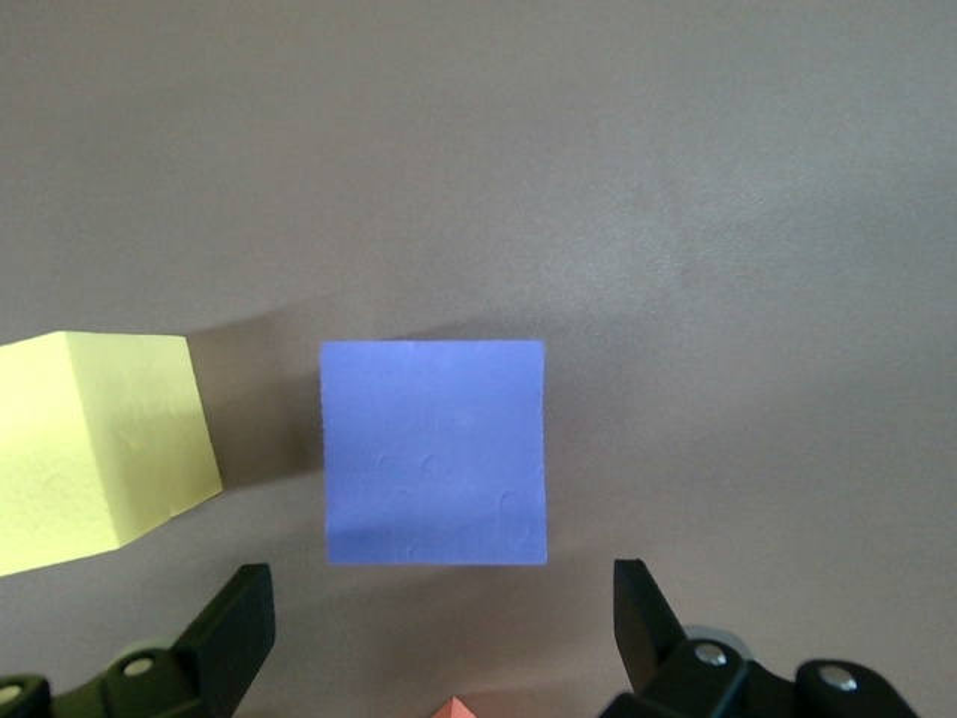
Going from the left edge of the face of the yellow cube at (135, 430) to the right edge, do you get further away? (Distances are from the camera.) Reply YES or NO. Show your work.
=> Normal (right, down, forward): x=0.97, y=-0.24, z=-0.03
Result: YES
